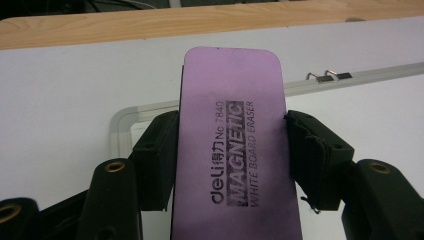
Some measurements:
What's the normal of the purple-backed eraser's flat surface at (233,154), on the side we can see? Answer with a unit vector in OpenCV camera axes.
(0.03, -0.40, -0.92)

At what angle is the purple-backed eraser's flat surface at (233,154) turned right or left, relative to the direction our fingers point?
Right by 2°.

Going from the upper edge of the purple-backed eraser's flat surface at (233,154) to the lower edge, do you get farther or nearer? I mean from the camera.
Nearer.

